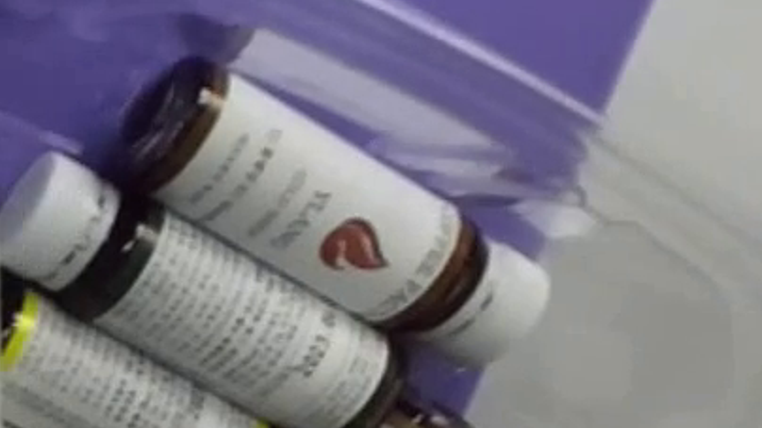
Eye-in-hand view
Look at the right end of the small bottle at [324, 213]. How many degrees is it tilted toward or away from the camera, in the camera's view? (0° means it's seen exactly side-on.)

away from the camera by 27°

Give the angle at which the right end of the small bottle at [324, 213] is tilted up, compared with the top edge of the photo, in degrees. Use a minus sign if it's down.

-32

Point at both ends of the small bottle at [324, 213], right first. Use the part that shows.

[524, 337] and [138, 97]

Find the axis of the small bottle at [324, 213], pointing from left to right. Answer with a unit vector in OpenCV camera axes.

x=0.72, y=0.52, z=0.46

